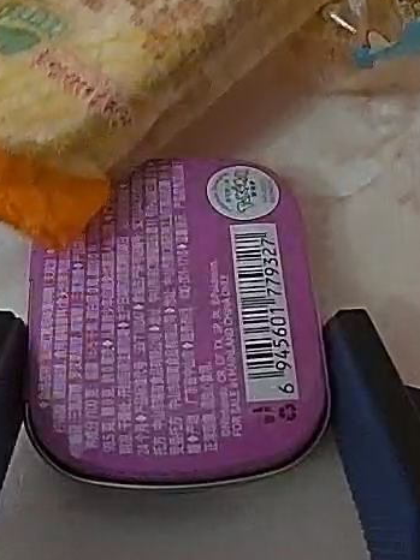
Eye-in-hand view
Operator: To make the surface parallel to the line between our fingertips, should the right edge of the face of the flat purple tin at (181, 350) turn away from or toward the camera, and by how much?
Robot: Turn it away from the camera by 3 degrees.
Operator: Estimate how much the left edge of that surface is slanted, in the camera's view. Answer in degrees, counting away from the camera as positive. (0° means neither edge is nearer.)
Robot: 3
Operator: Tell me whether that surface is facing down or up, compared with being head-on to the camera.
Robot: Up.
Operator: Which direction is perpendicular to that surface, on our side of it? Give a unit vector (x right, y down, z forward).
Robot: x=-0.01, y=-0.41, z=-0.91
